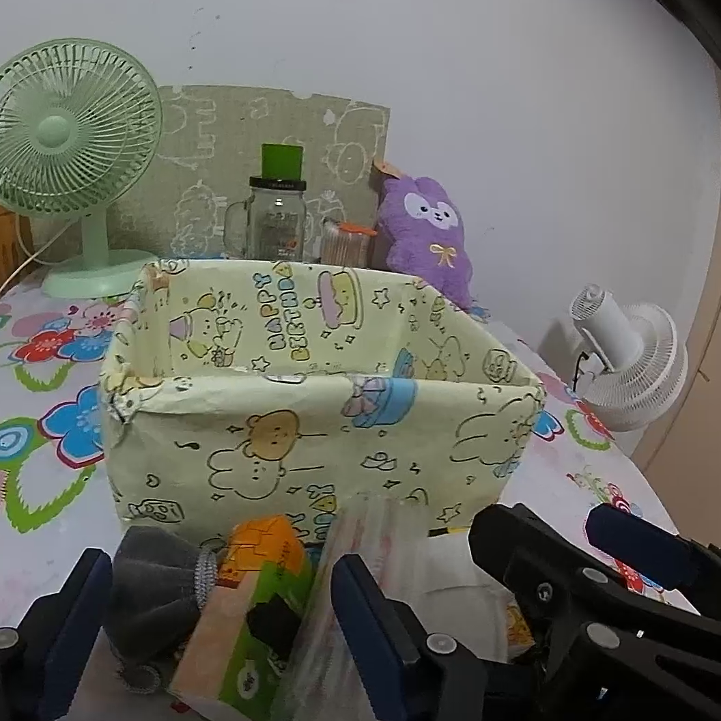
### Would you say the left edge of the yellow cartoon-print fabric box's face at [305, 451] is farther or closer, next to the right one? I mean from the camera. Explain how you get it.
Normal (right, down, forward): (0.35, 0.48, -0.80)
Result: Closer.

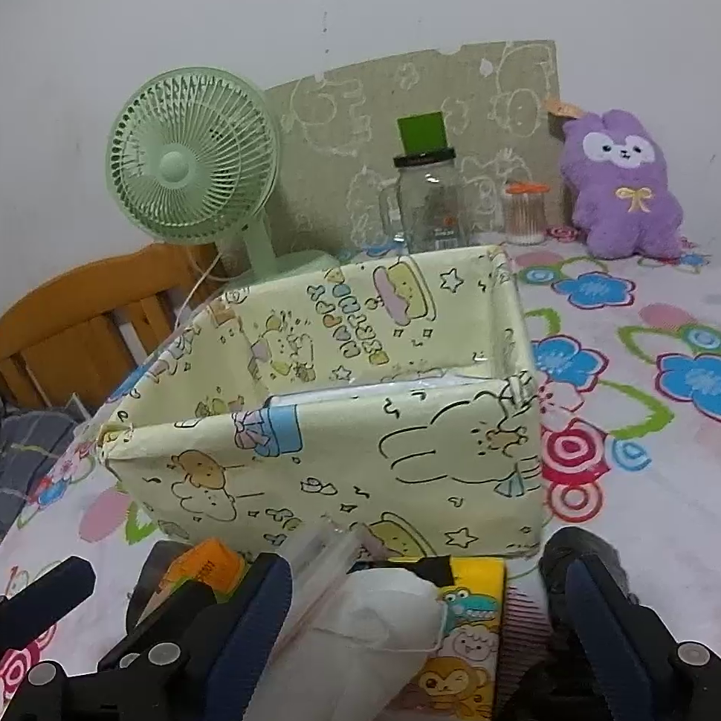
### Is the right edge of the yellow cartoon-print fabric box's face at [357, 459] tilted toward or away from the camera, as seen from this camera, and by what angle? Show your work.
Normal (right, down, forward): (-0.16, 0.51, -0.85)
Result: 12° toward.

